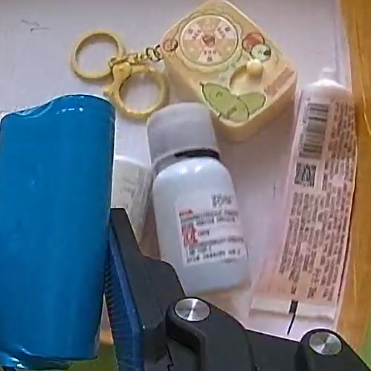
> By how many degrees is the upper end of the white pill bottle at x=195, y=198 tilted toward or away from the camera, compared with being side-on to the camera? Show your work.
Ends: upper x=175, y=103; lower x=211, y=293
Axis, lower to upper (right, down, forward): (-0.19, -0.92, 0.35)
Result: away by 20 degrees
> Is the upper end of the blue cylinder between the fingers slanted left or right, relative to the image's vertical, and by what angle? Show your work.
Ends: upper x=58, y=92; lower x=34, y=369
Result: right by 5 degrees
